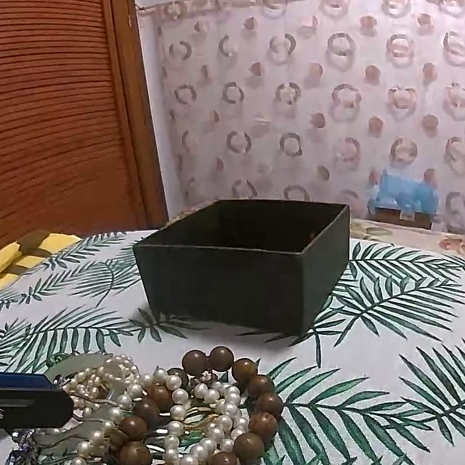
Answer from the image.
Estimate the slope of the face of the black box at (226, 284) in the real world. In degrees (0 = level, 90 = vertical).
89 degrees
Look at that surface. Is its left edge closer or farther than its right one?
farther
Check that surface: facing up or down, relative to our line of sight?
down
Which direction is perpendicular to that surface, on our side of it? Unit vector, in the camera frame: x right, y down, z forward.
[-0.46, 0.34, -0.82]
